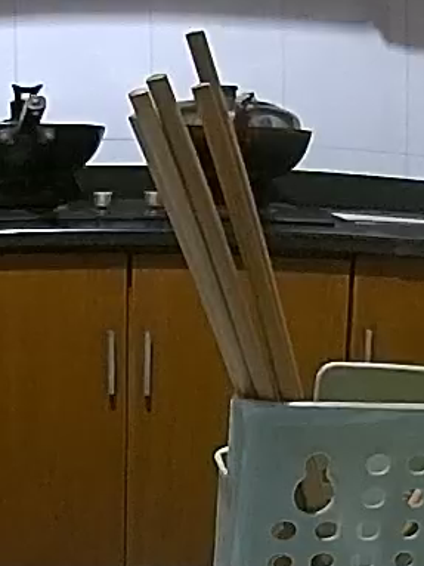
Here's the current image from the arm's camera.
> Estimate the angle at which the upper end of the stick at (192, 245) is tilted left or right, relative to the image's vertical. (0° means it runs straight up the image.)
20° left
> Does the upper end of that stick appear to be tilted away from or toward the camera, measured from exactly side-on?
Toward the camera
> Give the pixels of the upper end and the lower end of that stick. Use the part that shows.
(132, 93) and (247, 399)
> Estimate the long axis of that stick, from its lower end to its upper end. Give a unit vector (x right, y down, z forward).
[-0.30, -0.86, -0.41]
